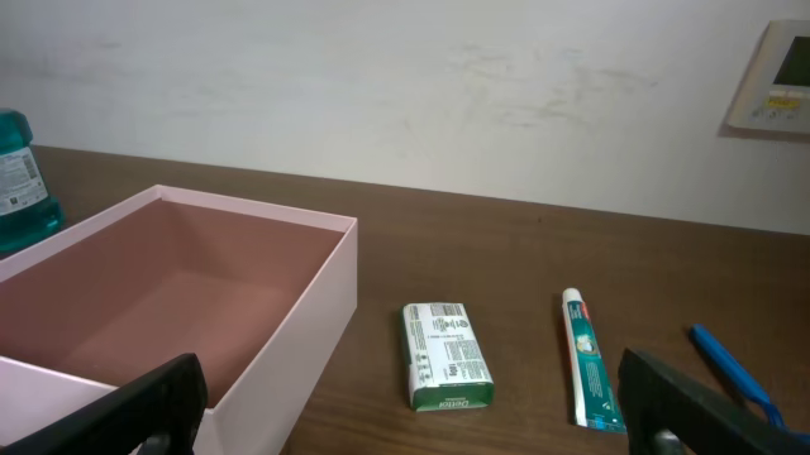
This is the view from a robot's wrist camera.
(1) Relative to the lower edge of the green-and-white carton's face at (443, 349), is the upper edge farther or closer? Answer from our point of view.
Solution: farther
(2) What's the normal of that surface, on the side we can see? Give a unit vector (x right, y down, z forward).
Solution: [0.03, -0.87, -0.49]
